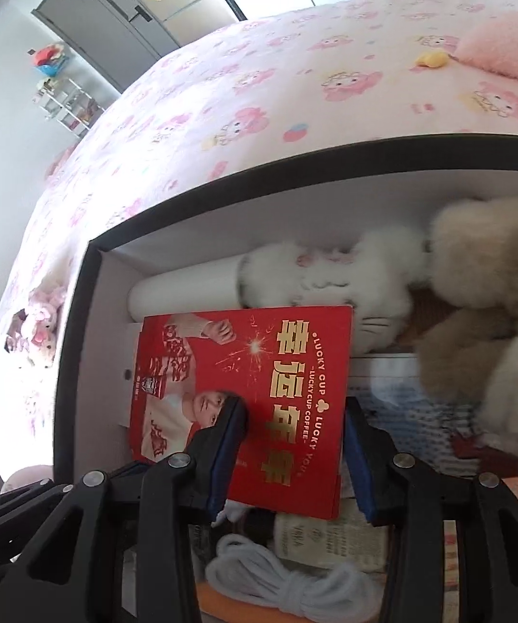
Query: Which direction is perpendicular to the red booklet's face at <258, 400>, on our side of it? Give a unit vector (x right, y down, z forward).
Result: x=-0.52, y=-0.29, z=-0.80
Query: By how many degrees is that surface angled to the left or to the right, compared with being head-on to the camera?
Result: 32° left
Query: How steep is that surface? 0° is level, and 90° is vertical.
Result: 5°
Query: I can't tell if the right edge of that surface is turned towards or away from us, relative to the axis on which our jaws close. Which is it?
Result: towards
